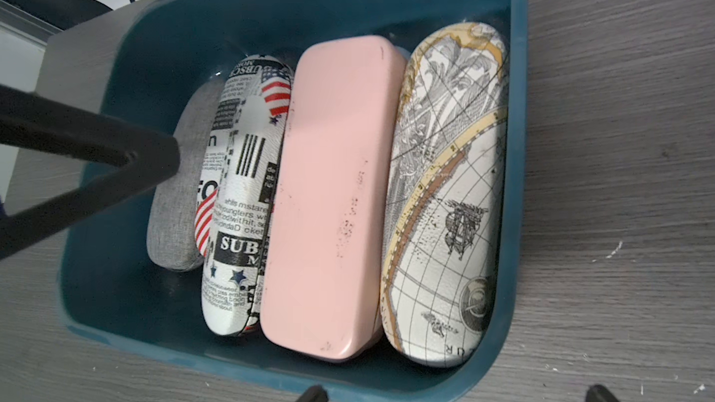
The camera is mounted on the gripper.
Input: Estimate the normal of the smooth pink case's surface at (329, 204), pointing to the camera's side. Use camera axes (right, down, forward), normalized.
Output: x=-0.61, y=-0.15, z=-0.78
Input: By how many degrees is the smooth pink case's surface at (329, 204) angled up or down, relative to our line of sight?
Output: Up by 10°.
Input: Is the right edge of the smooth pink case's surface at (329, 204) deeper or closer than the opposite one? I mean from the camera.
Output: Closer.
